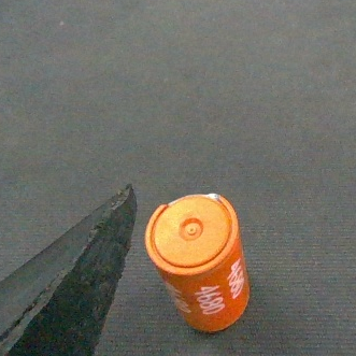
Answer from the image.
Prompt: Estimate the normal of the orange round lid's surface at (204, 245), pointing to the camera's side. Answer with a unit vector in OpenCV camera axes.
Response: [-0.19, -0.60, -0.78]

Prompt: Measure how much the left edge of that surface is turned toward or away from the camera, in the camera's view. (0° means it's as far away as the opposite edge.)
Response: 9° away

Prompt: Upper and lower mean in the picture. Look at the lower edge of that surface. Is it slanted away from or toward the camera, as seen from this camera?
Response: toward

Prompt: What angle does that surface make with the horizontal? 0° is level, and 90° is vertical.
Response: 2°

